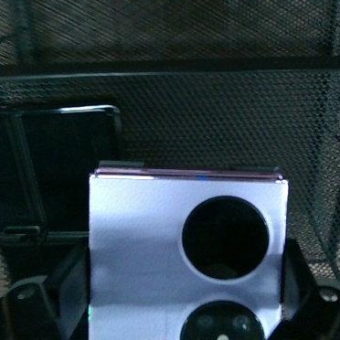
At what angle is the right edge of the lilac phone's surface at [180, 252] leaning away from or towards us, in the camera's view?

Towards us by 6°

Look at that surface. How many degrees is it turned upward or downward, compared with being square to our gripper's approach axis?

Upward by 3°

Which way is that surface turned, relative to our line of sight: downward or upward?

Downward

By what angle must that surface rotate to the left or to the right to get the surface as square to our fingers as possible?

Turn it to the right by 1°

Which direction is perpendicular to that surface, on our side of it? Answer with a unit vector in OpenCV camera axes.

(-0.13, 0.20, -0.97)

